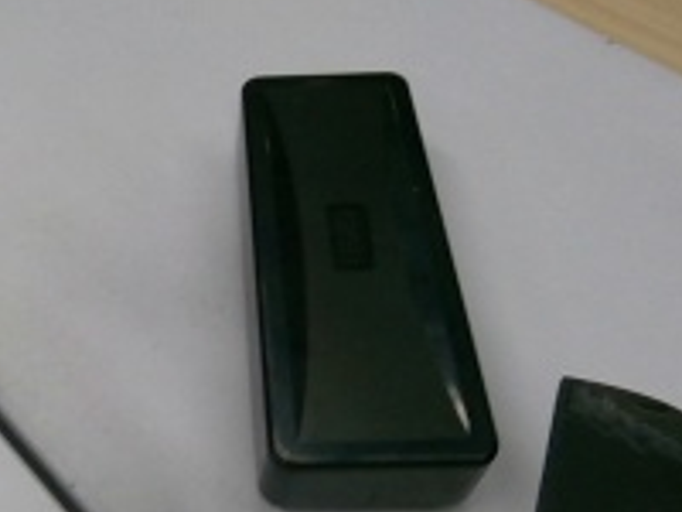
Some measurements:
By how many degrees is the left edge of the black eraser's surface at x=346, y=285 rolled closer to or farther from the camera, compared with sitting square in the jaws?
Farther by 3°
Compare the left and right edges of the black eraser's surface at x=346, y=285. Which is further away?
Right
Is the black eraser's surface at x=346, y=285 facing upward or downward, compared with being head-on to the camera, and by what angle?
Up by 37°
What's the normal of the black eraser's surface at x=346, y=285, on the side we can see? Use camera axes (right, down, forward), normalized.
x=0.14, y=-0.62, z=-0.77
